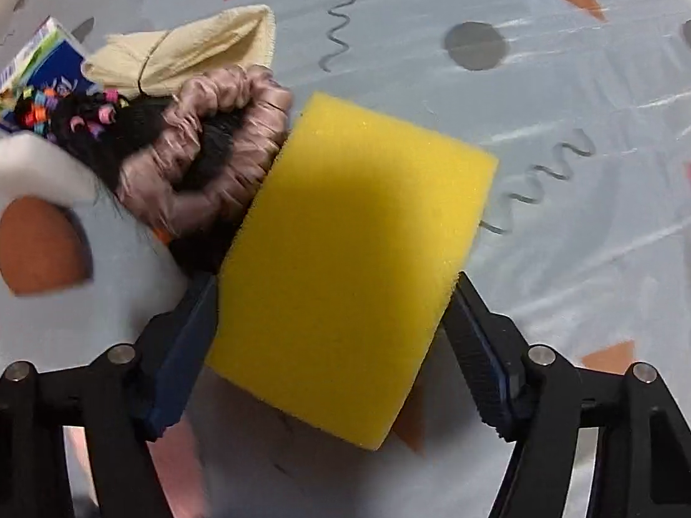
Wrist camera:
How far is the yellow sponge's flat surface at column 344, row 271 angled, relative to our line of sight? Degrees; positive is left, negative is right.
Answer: 6
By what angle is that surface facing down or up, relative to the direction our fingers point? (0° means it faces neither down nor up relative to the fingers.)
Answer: up by 34 degrees
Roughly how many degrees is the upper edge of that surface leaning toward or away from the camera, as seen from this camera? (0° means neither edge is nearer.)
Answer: away from the camera by 5 degrees
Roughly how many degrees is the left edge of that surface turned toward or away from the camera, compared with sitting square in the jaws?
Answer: away from the camera by 9 degrees
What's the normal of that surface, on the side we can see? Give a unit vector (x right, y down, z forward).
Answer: (-0.11, -0.12, -0.99)
